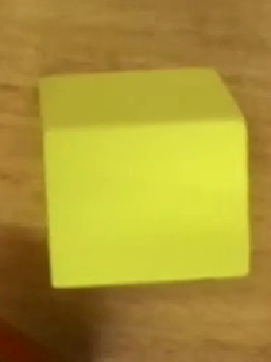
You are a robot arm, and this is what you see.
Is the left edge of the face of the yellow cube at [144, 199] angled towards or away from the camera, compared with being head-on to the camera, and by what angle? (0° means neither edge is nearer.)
7 degrees towards.
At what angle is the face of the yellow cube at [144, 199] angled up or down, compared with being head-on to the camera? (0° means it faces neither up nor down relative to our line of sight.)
19 degrees down.
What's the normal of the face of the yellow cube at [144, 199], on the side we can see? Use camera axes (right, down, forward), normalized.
x=0.11, y=0.31, z=-0.95
